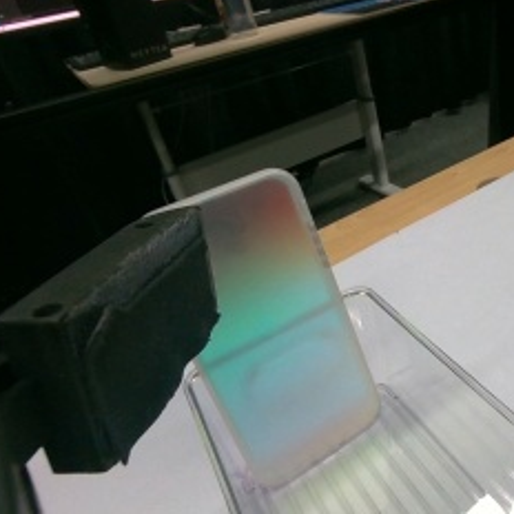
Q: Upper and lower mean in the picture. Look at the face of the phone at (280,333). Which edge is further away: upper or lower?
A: The lower edge.
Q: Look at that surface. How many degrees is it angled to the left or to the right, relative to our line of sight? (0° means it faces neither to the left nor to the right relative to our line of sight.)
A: To the right by 16°.
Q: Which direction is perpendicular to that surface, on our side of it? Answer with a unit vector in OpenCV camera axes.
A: x=0.21, y=0.18, z=-0.96
